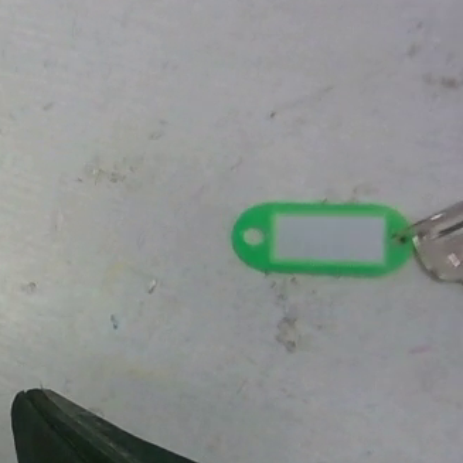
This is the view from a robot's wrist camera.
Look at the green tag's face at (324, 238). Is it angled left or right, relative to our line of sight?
Right
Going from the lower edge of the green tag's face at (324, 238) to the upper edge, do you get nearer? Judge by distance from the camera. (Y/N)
N
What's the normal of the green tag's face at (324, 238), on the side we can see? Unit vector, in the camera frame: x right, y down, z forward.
[0.31, -0.26, -0.91]
